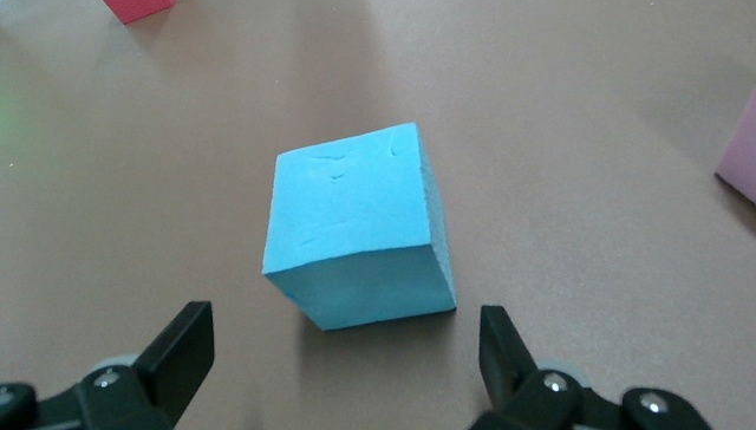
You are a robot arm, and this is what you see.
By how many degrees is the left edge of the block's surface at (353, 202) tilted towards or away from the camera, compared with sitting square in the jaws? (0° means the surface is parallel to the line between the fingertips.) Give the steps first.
Normal (right, down, forward): (-0.26, -0.51, -0.82)
Line between the fingertips: (1.00, -0.01, 0.00)
Result: 14° away from the camera
